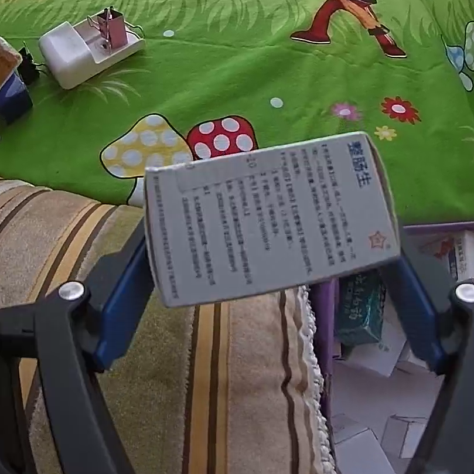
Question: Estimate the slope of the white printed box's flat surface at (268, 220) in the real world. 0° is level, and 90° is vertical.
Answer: 14°

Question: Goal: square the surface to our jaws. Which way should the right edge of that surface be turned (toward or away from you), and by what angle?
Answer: Turn it 4° toward me

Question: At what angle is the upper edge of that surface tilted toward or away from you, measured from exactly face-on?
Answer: 7° away

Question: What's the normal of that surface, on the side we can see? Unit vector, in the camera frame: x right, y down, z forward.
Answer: (-0.03, -0.08, -1.00)

